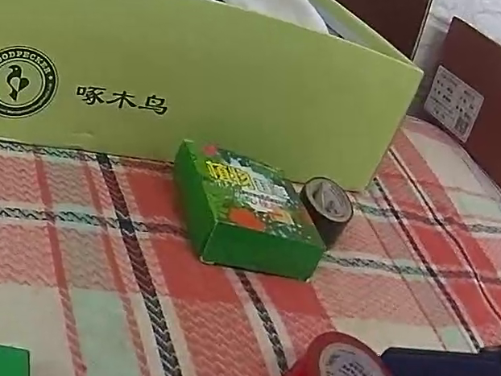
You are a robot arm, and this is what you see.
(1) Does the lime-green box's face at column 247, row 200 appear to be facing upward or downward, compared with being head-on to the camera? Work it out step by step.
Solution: Normal (right, down, forward): x=0.44, y=-0.78, z=-0.44
Result: Up
